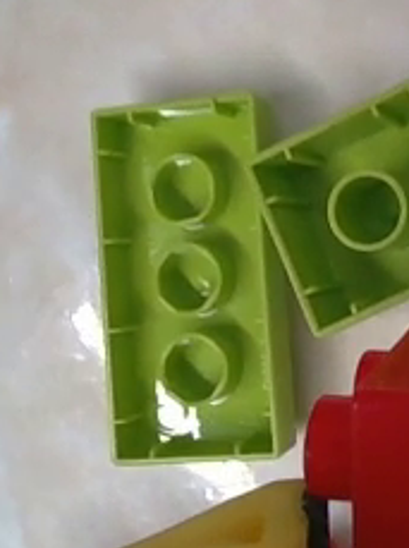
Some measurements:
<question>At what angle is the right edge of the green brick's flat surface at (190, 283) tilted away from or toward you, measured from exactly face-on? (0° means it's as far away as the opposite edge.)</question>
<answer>Toward me by 23 degrees</answer>
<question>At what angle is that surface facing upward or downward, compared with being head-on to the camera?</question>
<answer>Downward by 2 degrees</answer>
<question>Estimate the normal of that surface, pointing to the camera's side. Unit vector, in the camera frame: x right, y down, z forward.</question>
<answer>(-0.37, 0.02, -0.93)</answer>
